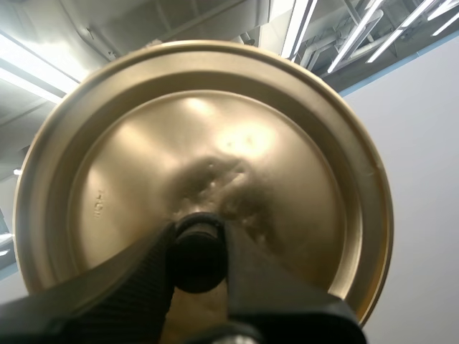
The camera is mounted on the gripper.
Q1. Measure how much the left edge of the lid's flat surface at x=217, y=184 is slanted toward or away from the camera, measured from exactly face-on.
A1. 3 degrees away from the camera

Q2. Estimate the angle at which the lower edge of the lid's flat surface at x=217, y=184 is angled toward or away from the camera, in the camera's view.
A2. 7 degrees away from the camera

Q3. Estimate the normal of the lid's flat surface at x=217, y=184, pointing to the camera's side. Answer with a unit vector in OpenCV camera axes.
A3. (-0.01, 0.08, -1.00)

